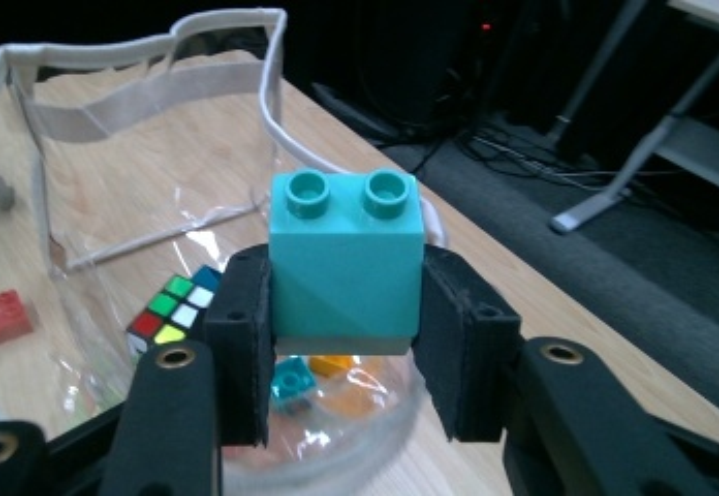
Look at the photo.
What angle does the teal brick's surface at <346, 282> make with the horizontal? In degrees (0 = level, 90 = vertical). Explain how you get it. Normal (right, down, forward): [0.09, 0.27, -0.96]
Up: [0.24, -0.69, -0.69]
Result: 60 degrees.
